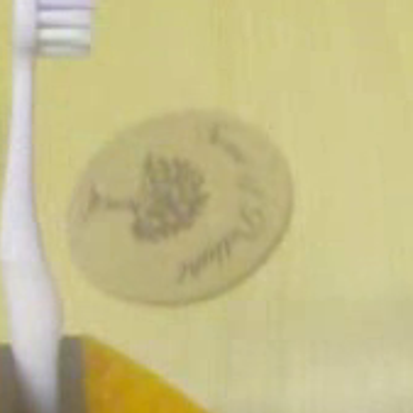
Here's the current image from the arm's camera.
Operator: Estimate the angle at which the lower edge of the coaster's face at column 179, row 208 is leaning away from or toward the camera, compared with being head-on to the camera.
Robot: 28° toward
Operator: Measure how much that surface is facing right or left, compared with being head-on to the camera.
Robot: 16° left
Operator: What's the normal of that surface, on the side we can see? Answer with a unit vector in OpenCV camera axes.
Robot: (-0.23, -0.46, -0.86)
